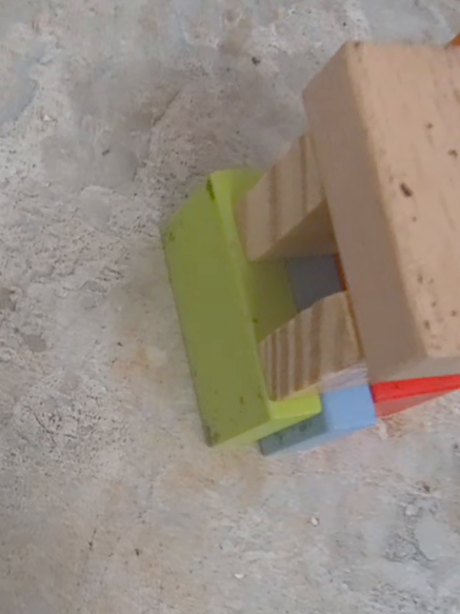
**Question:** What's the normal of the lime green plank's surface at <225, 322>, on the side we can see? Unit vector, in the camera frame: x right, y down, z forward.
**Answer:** (-0.82, 0.06, -0.57)

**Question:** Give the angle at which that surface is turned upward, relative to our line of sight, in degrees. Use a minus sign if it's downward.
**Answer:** -7

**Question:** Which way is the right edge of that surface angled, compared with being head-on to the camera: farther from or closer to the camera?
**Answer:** closer to the camera

